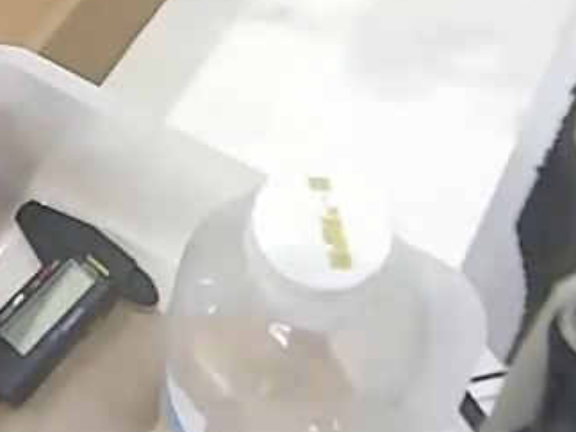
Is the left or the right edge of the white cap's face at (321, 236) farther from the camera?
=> right
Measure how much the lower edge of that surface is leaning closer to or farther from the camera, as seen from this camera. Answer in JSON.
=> {"direction": "closer", "degrees": 16}
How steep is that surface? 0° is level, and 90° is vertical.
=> 9 deg
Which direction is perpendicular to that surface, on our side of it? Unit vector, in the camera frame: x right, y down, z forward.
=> x=0.10, y=-0.30, z=-0.95
